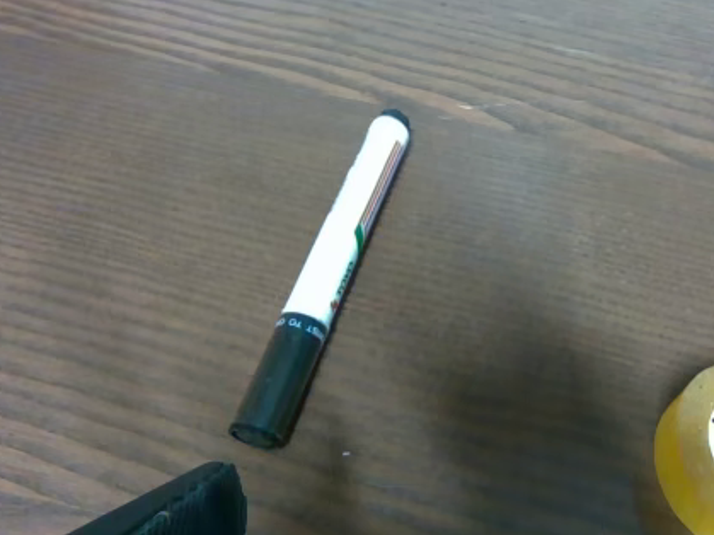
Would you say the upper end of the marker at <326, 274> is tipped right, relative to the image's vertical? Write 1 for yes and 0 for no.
1
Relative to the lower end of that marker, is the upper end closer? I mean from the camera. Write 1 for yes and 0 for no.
0
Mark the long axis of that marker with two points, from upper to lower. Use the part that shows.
<398, 111> and <253, 445>
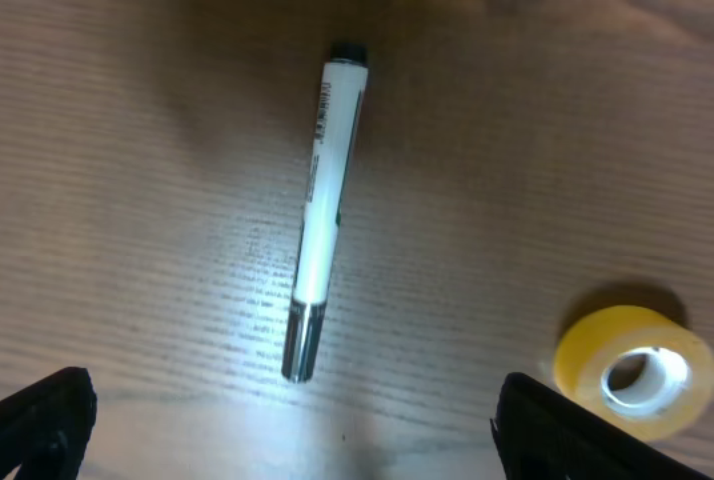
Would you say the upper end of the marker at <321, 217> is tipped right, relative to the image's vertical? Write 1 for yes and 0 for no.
1
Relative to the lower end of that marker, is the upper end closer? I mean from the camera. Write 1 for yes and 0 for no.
1
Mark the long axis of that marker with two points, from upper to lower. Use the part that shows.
<349, 43> and <295, 382>
